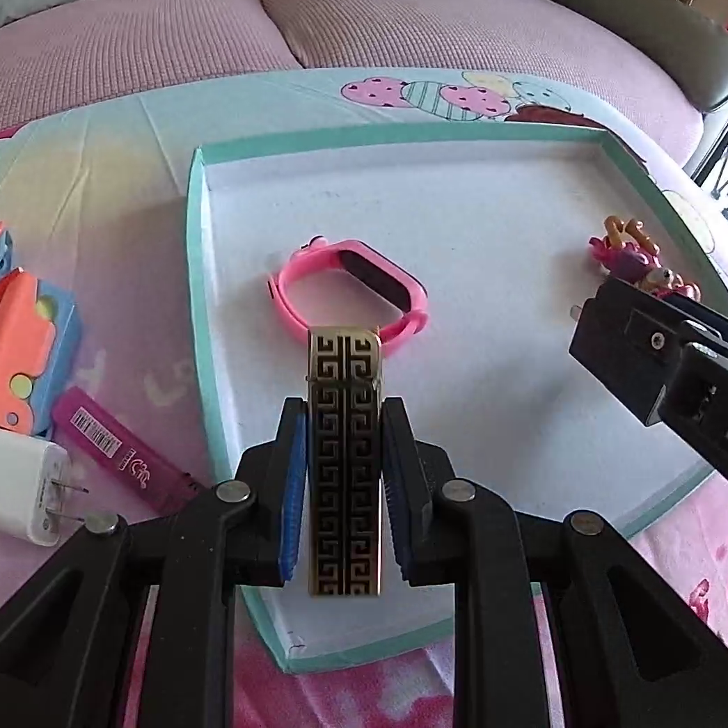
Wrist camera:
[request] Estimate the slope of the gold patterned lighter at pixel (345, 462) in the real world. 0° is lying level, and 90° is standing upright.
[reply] 16 degrees
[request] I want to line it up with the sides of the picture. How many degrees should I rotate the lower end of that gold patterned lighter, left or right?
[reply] turn it left by 1 degree
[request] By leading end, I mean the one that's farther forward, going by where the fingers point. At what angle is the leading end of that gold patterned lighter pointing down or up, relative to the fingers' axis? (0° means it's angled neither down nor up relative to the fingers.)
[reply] up by 57 degrees
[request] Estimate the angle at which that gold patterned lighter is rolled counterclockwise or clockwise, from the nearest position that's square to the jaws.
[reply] counterclockwise by 1 degree
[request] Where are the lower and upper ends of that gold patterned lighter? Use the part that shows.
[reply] (347, 595) and (342, 327)
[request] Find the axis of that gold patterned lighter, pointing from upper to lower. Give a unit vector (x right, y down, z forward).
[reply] (0.03, 0.99, -0.16)
